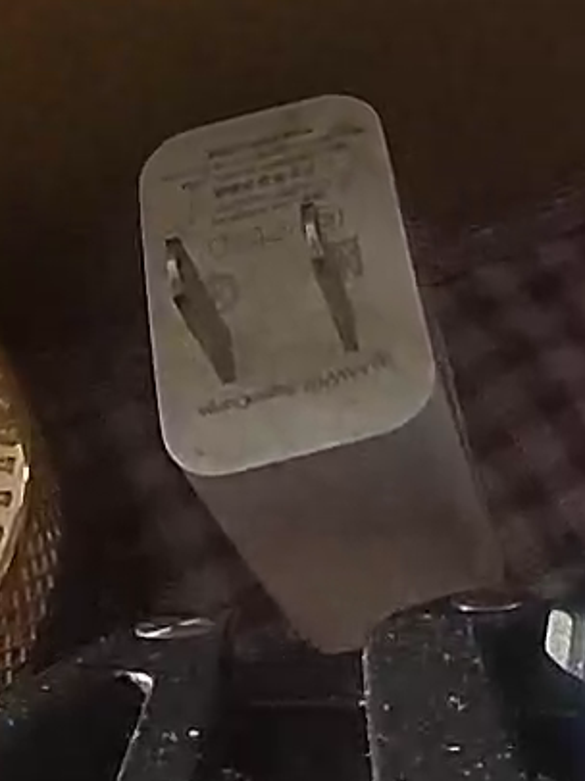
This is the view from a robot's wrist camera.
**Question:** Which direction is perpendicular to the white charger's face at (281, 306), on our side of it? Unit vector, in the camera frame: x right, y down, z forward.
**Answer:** x=-0.24, y=-0.48, z=-0.84

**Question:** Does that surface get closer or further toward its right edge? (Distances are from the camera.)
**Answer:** closer

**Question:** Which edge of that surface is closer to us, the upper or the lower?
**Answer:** lower

